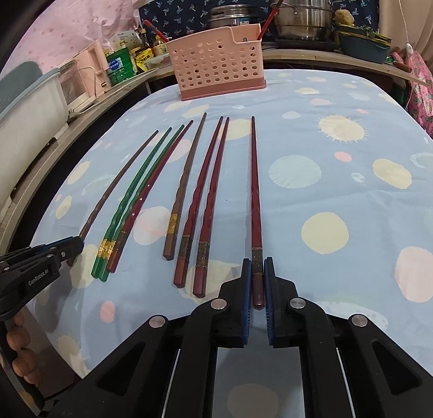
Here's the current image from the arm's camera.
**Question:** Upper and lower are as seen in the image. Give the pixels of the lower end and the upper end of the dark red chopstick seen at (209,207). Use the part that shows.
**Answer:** (198,297) and (228,117)

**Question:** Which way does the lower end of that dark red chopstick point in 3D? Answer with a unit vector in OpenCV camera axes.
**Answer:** x=-0.11, y=0.79, z=-0.60

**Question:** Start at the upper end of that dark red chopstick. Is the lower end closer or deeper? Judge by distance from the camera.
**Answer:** closer

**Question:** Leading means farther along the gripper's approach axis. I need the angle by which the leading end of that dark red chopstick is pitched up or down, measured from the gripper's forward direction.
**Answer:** up by 40°

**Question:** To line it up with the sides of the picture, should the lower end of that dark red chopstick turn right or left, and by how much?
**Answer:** turn it right by 9°

